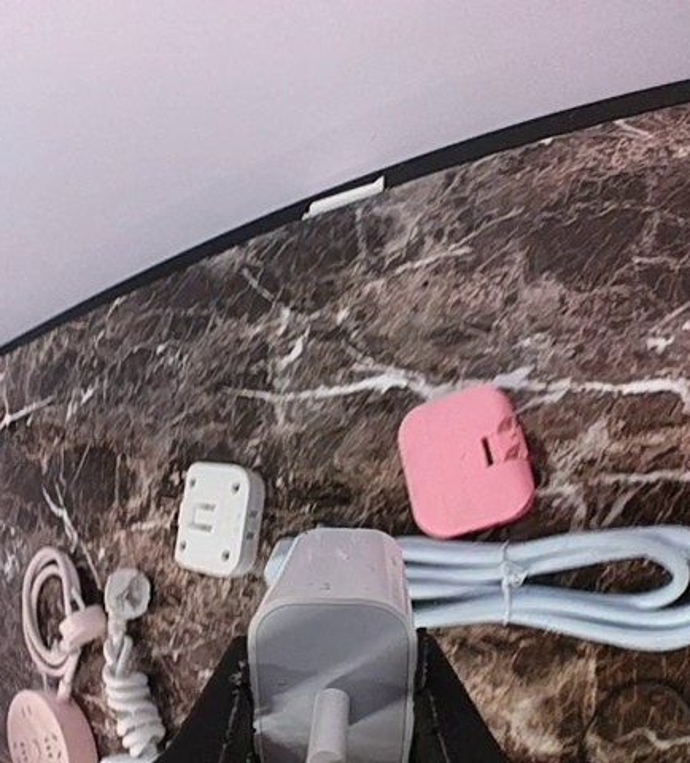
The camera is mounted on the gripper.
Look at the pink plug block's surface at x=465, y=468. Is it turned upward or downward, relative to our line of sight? Upward.
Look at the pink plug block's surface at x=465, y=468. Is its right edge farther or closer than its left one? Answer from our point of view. Closer.
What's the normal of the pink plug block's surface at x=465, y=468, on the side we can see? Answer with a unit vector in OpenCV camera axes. x=-0.48, y=-0.29, z=-0.83
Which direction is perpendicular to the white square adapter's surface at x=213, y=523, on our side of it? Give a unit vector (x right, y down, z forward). x=-0.50, y=-0.29, z=-0.82
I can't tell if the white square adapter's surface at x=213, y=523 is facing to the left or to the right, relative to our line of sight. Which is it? To the left.
